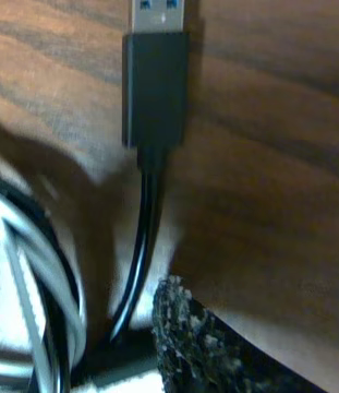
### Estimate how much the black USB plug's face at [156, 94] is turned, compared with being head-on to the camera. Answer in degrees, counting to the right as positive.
5

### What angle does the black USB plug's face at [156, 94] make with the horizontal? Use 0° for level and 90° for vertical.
14 degrees

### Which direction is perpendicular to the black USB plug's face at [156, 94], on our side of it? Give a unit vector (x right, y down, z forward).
[0.13, 0.20, -0.97]

